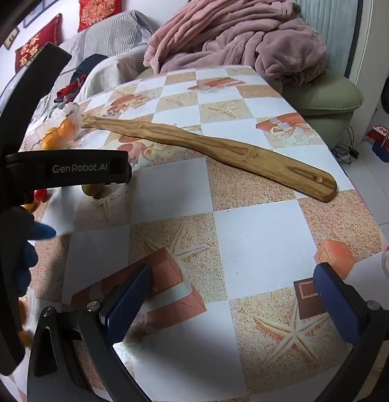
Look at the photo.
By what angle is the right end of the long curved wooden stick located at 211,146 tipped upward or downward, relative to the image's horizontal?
Down by 16°

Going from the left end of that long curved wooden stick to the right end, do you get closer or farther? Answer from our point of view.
Closer

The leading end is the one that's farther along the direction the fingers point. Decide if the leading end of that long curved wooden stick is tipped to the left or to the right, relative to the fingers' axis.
Left

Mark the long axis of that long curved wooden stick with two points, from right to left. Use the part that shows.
336,191 and 82,120

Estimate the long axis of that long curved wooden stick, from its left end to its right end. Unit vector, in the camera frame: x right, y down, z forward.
(0.82, 0.36, -0.45)

